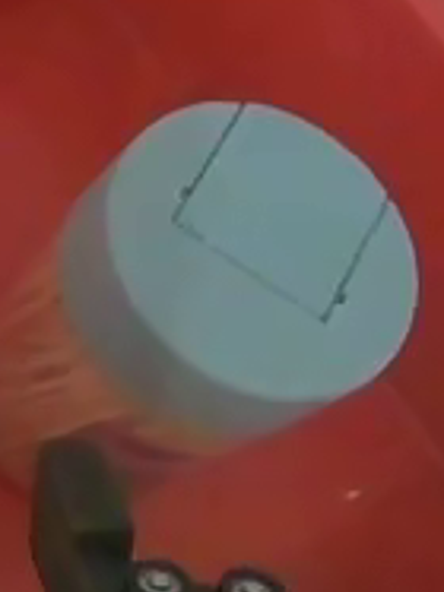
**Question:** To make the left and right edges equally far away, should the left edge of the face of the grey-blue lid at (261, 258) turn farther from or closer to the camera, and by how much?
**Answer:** turn it farther from the camera by 27°

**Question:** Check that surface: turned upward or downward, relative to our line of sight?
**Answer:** up

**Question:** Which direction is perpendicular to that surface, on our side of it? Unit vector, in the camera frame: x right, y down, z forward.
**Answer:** [0.40, -0.32, -0.86]

